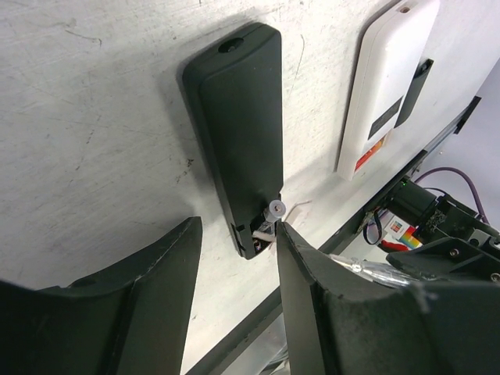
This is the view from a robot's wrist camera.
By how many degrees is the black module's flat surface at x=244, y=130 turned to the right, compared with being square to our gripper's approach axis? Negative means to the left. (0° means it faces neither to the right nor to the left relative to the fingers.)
43
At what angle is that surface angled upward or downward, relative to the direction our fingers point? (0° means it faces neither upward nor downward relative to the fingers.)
0 degrees
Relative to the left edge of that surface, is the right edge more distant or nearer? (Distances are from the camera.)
more distant
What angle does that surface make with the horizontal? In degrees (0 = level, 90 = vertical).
1 degree
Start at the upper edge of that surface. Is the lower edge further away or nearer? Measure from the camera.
further away
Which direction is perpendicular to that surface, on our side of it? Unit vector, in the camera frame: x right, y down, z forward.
[0.67, 0.57, -0.48]
